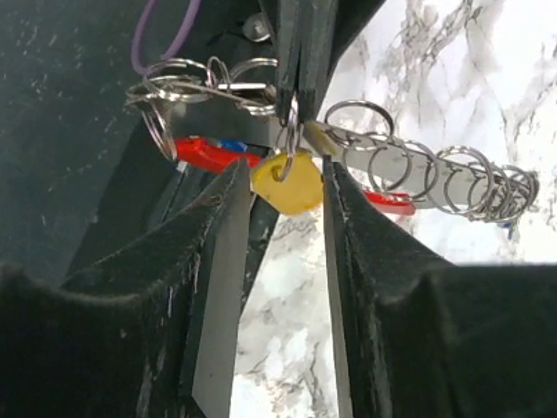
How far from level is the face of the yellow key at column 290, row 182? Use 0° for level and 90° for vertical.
57°
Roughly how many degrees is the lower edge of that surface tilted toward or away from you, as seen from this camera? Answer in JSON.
{"direction": "away", "degrees": 39}
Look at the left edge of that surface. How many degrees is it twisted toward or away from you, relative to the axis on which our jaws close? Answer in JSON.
{"direction": "toward", "degrees": 2}
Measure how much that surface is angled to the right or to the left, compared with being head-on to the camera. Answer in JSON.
{"direction": "right", "degrees": 1}
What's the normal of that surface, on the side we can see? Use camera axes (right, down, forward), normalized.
x=0.00, y=0.66, z=-0.75
